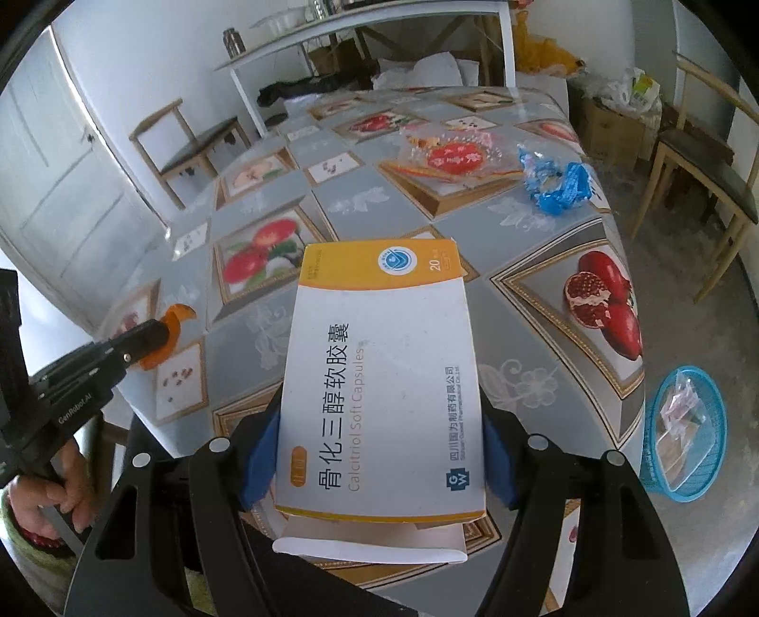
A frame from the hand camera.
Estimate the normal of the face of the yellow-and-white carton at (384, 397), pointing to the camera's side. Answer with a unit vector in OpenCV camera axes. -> [-0.07, -0.52, -0.85]
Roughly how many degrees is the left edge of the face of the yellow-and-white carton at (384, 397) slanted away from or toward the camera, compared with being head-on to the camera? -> 3 degrees away
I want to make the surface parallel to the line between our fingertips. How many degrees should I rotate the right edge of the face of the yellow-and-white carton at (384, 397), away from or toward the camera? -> turn it 5 degrees away from the camera
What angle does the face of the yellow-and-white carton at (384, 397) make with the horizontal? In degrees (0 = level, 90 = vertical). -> 10 degrees
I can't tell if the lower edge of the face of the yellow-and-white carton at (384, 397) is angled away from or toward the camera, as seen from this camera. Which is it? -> toward
